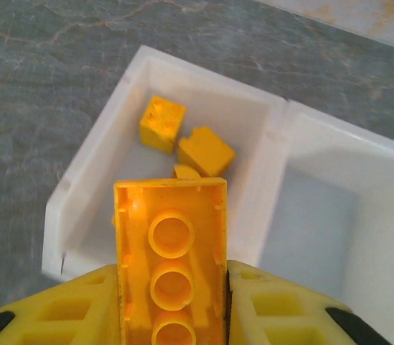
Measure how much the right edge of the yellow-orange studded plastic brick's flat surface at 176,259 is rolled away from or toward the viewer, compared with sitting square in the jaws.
1° away
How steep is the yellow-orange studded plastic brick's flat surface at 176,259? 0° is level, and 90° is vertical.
21°
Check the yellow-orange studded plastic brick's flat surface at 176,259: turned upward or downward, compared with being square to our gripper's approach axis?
Up
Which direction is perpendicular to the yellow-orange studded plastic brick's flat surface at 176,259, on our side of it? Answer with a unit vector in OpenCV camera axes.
(0.08, -0.01, -1.00)
